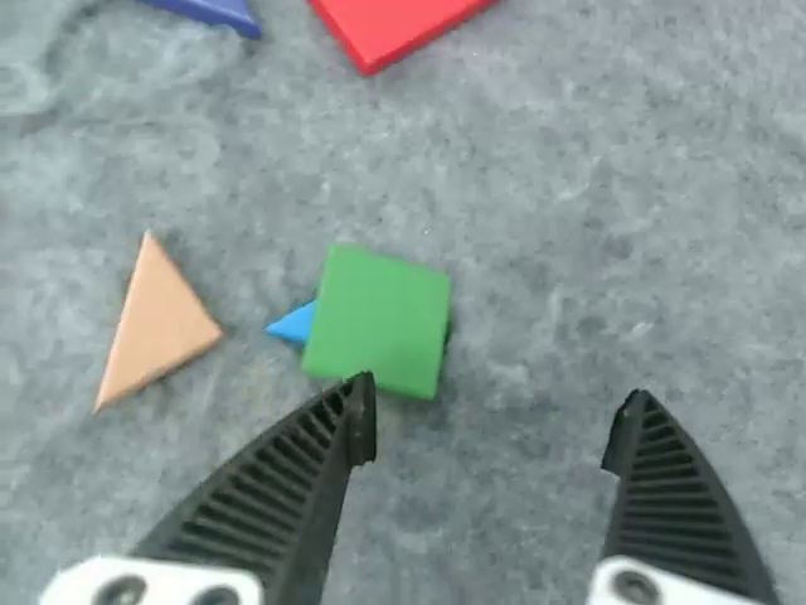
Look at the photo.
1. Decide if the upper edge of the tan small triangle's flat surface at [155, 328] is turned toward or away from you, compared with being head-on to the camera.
Away
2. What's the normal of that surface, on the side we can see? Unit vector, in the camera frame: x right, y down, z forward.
[0.30, -0.24, -0.92]
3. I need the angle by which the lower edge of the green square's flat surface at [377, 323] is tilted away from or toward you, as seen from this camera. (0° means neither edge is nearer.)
9° toward
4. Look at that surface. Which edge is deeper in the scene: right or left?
Right
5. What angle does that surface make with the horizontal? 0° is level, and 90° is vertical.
1°
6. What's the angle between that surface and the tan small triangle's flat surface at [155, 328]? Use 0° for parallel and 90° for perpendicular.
6°
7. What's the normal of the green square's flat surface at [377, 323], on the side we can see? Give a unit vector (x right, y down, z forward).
[0.22, -0.18, -0.96]
